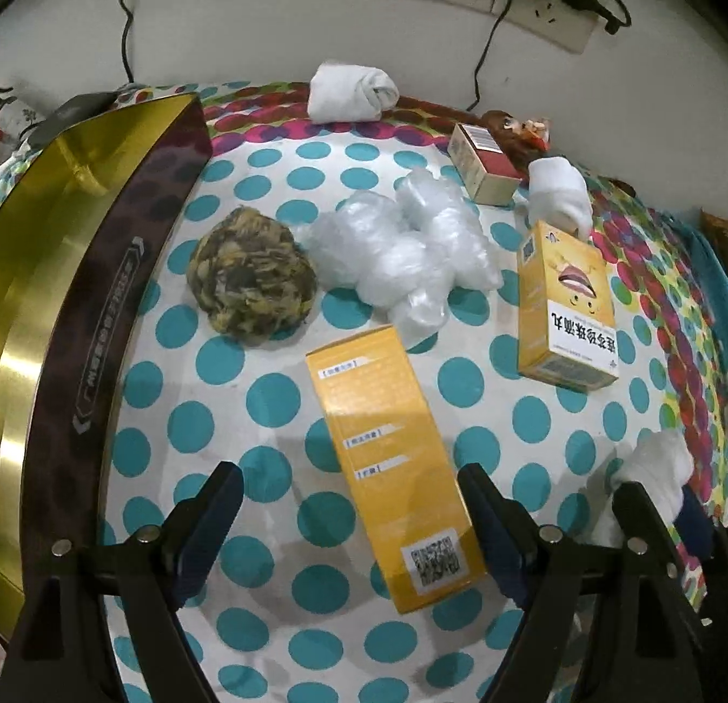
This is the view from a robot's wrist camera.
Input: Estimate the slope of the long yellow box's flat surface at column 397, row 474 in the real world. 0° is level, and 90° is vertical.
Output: 2°
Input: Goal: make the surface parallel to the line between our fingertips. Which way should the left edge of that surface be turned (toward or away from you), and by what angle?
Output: Turn it 1° away from me
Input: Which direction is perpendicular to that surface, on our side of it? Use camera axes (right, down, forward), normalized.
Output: (0.07, -0.36, -0.93)
